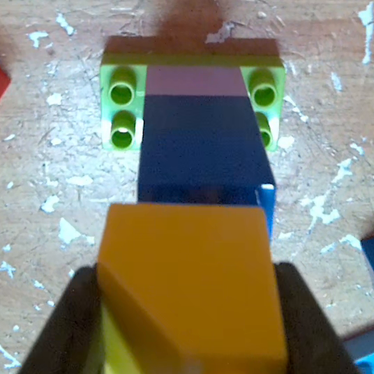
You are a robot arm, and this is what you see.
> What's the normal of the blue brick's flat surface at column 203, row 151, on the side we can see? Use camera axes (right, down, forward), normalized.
[0.02, -0.80, -0.60]
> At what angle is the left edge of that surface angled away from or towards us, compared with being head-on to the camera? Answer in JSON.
{"direction": "towards", "degrees": 4}
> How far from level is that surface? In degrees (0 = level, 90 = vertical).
89°.
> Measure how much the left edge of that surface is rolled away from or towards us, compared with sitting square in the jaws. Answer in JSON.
{"direction": "towards", "degrees": 1}
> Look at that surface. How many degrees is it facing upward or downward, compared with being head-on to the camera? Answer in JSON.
{"direction": "up", "degrees": 57}
